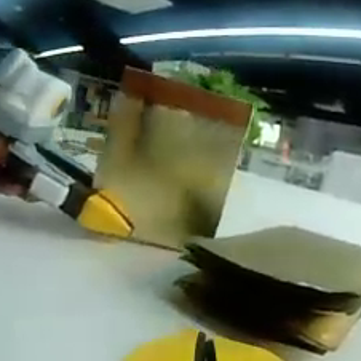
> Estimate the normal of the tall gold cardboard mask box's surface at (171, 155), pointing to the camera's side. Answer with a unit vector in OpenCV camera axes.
x=0.02, y=0.19, z=-0.98
